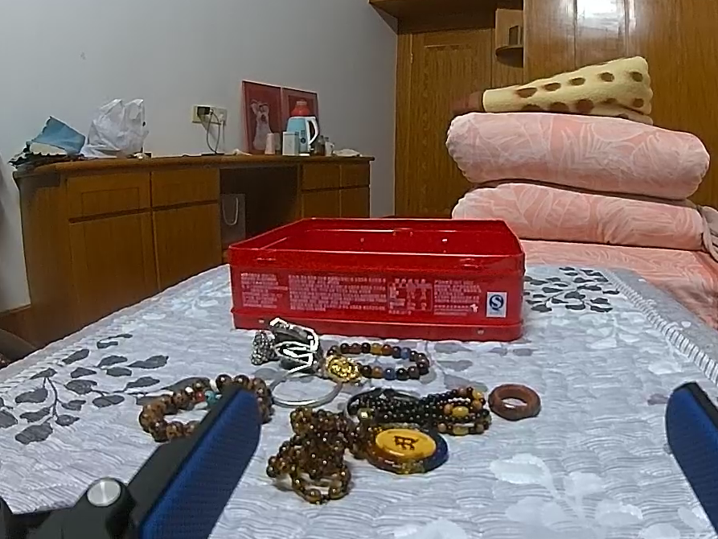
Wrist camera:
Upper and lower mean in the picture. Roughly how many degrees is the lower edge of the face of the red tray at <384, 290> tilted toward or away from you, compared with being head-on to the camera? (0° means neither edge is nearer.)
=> away from me by 13°
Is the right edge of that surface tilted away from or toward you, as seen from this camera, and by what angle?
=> toward me by 10°
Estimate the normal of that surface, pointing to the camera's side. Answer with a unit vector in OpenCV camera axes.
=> (-0.21, 0.19, -0.96)
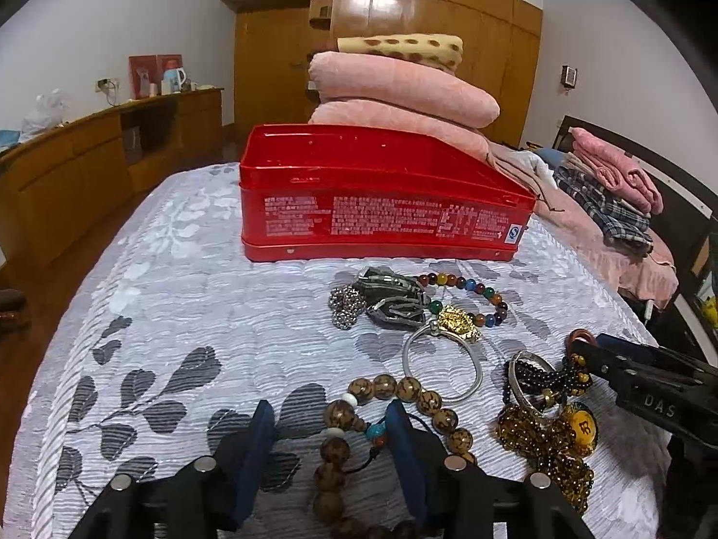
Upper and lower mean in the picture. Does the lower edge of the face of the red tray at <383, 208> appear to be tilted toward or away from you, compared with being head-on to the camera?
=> away from me
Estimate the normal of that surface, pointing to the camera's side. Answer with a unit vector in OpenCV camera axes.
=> (0.25, 0.57, -0.78)
